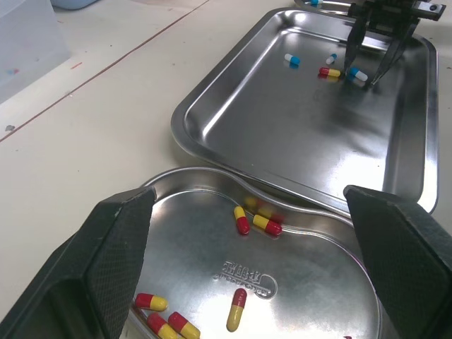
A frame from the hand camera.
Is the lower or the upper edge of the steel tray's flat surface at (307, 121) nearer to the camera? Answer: Lower.
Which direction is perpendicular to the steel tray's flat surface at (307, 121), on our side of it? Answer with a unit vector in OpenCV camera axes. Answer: (0.01, -0.62, -0.78)
